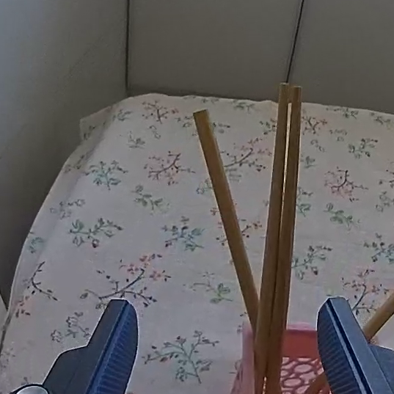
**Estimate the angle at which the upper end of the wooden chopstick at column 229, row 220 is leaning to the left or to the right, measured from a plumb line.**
28 degrees to the left

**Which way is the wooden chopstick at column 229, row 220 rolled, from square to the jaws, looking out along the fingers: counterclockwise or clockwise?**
counterclockwise

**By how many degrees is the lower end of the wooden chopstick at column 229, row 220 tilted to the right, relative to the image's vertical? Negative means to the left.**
15

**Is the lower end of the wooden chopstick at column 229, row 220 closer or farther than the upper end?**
farther

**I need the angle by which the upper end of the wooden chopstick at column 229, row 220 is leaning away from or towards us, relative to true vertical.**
29 degrees away from us

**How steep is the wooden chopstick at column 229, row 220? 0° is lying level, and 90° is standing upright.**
52 degrees

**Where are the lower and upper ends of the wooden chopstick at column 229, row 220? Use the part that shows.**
column 259, row 329 and column 200, row 110

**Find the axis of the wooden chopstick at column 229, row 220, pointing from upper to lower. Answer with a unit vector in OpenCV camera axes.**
x=0.27, y=0.95, z=0.16

